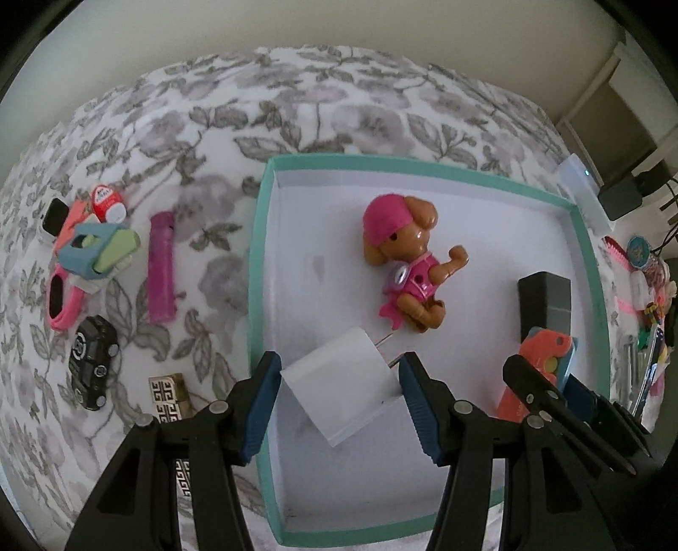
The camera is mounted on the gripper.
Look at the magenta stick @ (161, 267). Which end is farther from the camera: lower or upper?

Upper

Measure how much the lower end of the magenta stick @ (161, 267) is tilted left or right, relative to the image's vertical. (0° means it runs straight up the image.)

1 deg right

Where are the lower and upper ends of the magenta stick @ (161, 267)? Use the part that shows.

(164, 323) and (163, 210)

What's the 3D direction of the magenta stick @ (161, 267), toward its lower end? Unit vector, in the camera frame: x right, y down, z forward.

x=0.22, y=0.94, z=-0.24

